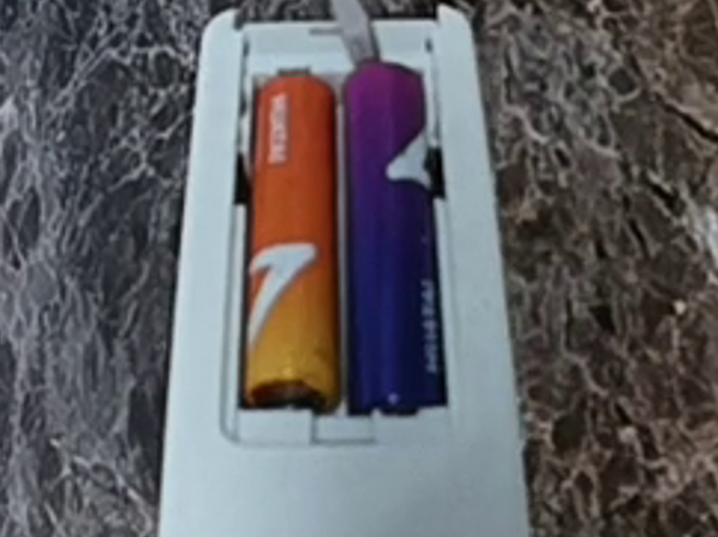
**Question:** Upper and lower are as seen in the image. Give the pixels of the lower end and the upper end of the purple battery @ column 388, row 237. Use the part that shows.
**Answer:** column 398, row 411 and column 378, row 63

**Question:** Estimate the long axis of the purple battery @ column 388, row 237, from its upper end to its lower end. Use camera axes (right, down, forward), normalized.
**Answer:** [0.03, 0.86, -0.50]

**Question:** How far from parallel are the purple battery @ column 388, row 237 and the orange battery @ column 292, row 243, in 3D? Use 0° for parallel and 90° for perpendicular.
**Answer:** 0 deg

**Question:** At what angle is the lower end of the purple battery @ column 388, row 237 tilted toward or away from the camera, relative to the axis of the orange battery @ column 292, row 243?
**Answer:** 0 deg

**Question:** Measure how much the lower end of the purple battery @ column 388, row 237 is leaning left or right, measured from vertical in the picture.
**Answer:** right by 3 deg

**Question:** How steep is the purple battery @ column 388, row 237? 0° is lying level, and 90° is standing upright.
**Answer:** 22 deg

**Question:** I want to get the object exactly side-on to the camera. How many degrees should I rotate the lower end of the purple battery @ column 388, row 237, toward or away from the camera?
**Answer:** turn it away from the camera by 33 deg

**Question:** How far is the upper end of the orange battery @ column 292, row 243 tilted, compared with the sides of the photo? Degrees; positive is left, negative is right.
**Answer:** 0

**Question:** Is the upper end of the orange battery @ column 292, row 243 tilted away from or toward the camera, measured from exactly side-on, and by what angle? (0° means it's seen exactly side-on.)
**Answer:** away by 33 deg

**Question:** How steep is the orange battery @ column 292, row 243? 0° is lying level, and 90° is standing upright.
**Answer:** 22 deg

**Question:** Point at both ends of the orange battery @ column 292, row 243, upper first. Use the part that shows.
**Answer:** column 292, row 75 and column 293, row 410

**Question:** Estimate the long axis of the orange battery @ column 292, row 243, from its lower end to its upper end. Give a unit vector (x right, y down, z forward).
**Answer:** [-0.04, -0.86, 0.50]

